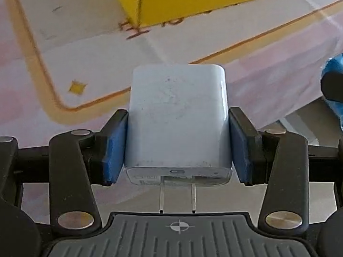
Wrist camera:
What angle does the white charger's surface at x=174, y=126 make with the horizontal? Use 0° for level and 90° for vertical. 12°
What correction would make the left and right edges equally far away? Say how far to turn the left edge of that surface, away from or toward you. Turn it toward me by 3°
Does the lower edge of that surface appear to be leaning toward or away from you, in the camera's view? Toward
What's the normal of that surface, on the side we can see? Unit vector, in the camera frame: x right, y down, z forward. x=-0.06, y=-0.44, z=-0.90
